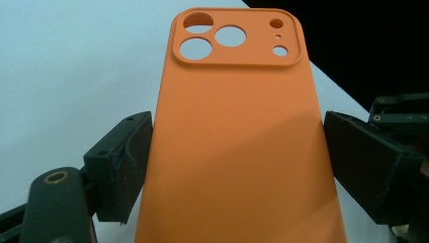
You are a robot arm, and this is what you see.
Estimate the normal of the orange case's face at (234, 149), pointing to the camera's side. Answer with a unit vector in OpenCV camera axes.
x=0.01, y=-0.39, z=-0.92

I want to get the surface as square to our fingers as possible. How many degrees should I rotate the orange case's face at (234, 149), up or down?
turn it 40° down

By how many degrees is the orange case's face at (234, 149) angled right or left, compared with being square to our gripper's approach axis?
0°

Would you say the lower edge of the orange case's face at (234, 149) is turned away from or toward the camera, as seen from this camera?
toward

